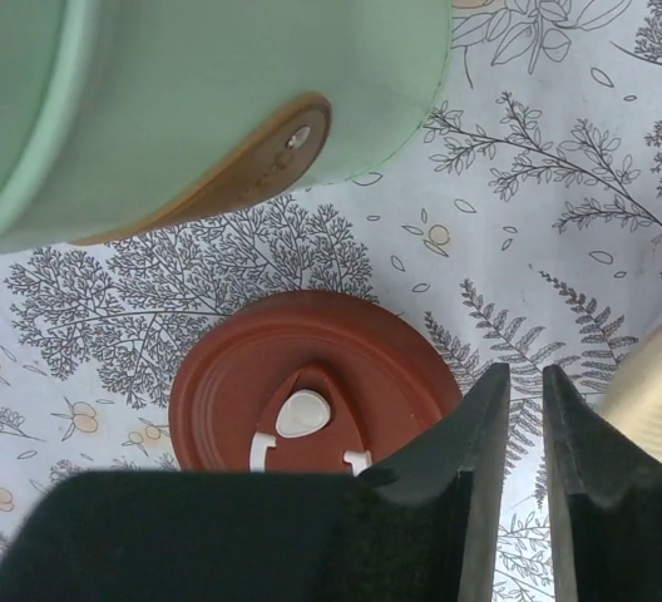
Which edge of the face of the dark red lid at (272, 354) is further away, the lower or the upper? the lower edge
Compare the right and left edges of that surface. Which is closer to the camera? the right edge
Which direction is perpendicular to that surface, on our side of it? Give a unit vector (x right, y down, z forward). [-0.36, 0.33, -0.87]
